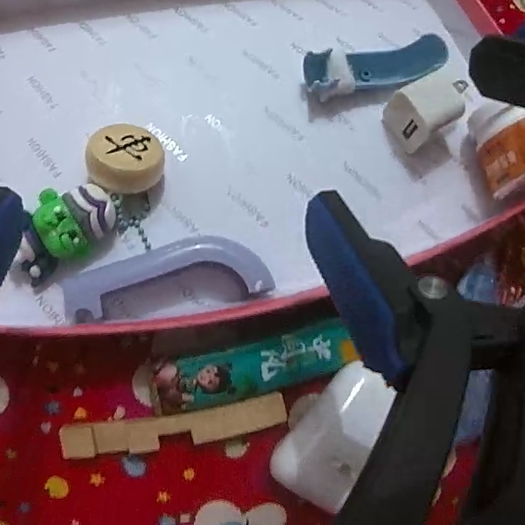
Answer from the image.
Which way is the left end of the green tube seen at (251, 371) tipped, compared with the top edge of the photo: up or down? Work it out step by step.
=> Ends: left (148, 394); right (352, 337)
Result: Down
